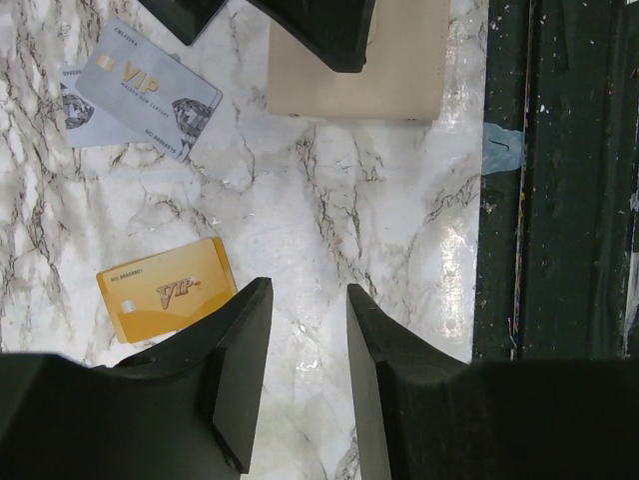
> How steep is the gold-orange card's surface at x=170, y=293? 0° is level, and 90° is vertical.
0 degrees.
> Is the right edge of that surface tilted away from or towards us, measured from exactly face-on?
Towards us.
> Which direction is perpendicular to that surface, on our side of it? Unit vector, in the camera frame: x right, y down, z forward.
[-0.10, 0.10, -0.99]
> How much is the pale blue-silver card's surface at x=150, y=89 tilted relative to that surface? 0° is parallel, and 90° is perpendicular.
0 degrees.
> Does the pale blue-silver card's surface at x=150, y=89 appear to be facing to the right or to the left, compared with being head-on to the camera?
To the left.
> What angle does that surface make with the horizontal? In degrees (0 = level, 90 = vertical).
0 degrees.
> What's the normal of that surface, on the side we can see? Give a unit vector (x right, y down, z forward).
[-0.10, 0.11, -0.99]
